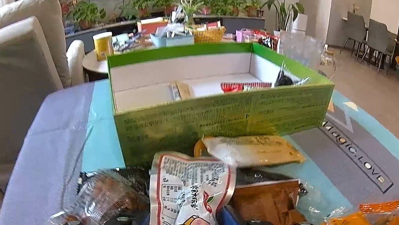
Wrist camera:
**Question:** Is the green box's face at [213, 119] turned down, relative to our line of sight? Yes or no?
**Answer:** Yes.

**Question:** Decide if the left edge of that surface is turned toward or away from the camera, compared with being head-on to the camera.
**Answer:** Toward the camera.

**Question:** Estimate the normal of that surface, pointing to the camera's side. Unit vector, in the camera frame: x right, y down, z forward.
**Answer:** x=0.37, y=0.49, z=-0.79

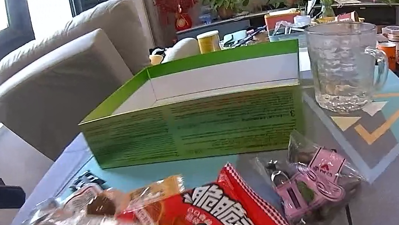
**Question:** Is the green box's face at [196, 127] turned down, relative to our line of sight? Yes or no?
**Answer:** Yes.

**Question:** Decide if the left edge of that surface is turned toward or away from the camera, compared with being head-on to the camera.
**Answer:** Away from the camera.

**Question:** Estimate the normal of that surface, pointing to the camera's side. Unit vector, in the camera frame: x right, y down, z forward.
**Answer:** x=-0.32, y=0.41, z=-0.86

